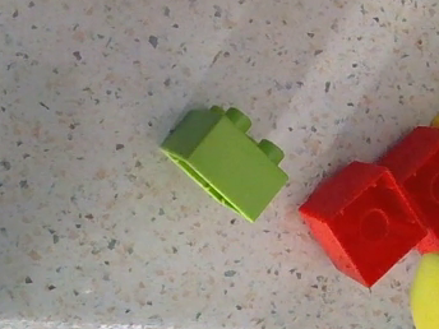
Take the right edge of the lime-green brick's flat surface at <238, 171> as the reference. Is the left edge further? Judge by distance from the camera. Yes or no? no
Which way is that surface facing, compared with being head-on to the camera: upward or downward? downward
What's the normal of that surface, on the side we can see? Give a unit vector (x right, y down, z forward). [0.37, 0.13, -0.92]
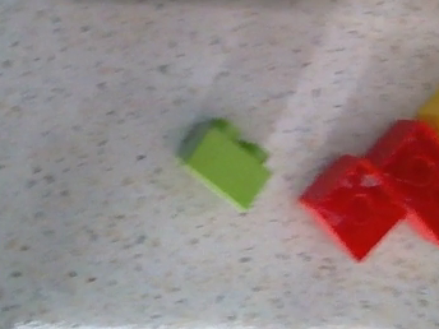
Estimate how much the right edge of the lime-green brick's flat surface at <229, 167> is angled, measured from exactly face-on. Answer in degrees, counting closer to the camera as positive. -12
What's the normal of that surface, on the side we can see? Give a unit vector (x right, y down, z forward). [0.19, 0.11, -0.98]
